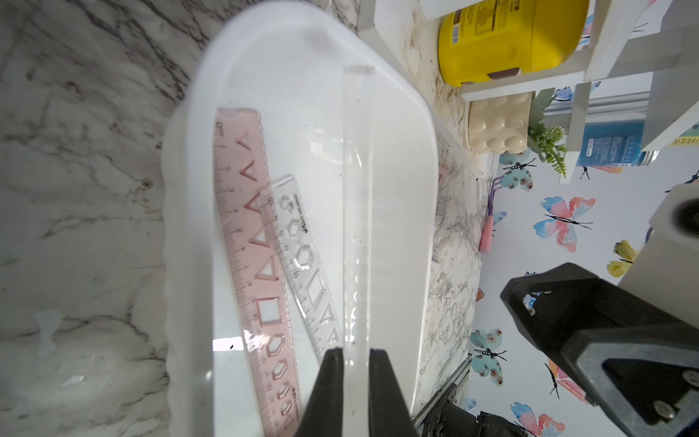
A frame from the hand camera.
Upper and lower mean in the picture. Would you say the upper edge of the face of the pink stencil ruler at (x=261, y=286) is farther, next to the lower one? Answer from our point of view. No.
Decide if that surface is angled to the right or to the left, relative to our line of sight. Right.
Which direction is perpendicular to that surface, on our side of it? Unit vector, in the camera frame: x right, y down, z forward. [0.77, 0.11, -0.63]
